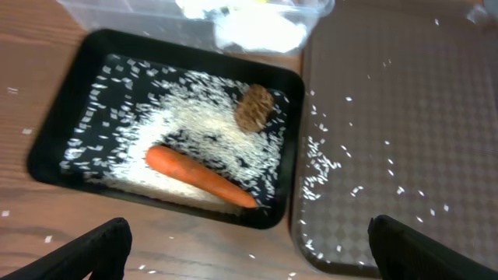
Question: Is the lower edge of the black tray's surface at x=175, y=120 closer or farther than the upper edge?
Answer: closer

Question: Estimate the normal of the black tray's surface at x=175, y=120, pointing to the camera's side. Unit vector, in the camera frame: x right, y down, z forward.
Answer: [0.06, -0.28, -0.96]

